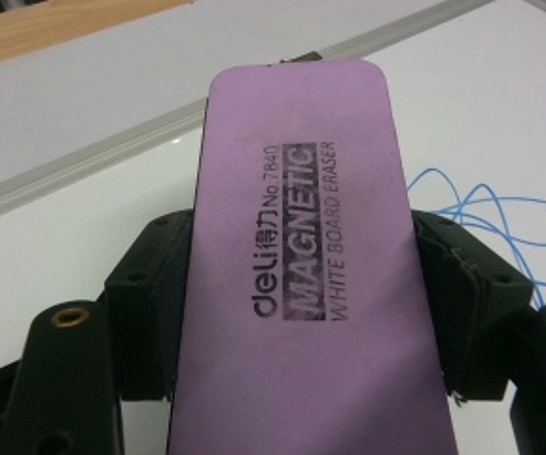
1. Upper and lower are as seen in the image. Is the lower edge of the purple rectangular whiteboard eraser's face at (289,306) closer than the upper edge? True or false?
true
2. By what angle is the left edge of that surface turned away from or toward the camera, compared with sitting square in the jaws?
3 degrees away
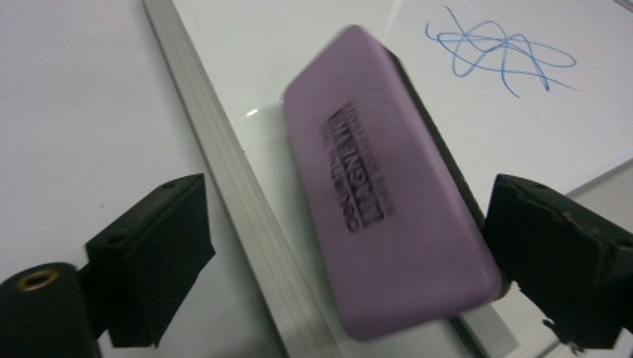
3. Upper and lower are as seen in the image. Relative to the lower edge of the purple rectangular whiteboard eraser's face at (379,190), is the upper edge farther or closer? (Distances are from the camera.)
farther
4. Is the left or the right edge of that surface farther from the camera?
left
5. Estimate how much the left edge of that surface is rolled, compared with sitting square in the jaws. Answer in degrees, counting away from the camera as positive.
43
